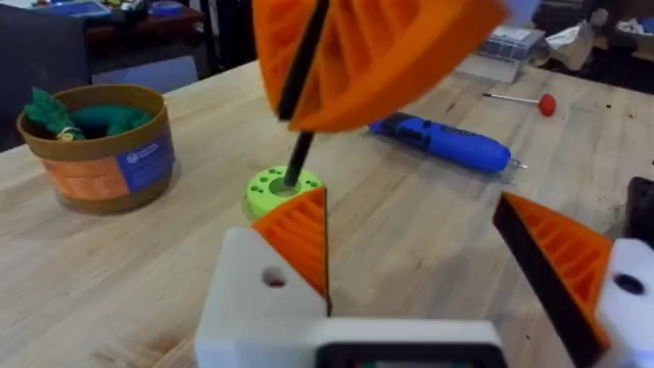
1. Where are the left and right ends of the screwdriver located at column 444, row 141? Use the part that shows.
column 372, row 117 and column 525, row 168
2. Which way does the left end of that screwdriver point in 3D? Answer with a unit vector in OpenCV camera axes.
(-0.81, -0.37, 0.46)
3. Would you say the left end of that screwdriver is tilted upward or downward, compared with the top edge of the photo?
upward
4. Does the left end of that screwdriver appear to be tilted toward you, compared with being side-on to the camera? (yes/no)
no
